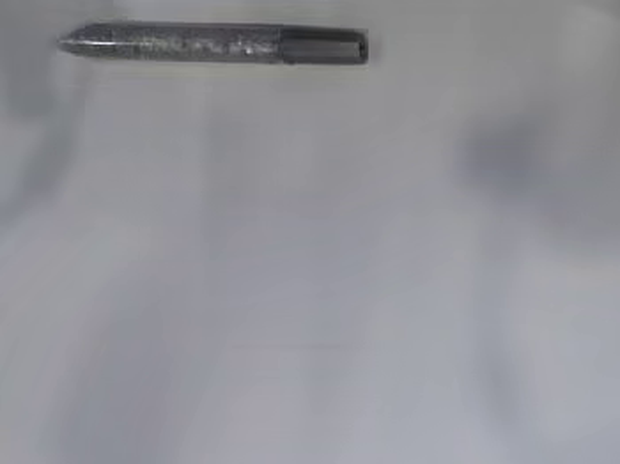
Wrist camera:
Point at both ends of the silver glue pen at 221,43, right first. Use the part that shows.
368,48 and 59,38
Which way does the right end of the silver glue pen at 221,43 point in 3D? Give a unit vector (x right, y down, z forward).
x=0.92, y=0.03, z=-0.40
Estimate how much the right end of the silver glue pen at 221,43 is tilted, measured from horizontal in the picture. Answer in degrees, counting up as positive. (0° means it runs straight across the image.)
-2
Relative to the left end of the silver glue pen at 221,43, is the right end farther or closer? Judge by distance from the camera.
Closer.
